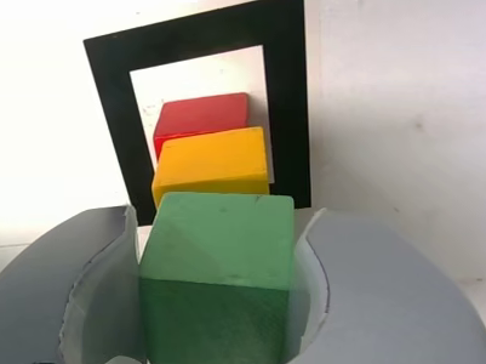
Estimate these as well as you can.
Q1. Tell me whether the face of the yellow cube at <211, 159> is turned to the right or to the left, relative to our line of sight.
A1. To the left.

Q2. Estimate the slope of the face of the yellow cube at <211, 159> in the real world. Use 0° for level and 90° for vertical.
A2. 89°.

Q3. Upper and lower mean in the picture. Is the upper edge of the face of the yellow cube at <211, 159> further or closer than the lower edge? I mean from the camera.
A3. Further.

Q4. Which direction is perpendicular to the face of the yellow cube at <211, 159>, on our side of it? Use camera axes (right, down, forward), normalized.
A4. [-0.13, -0.85, -0.52]

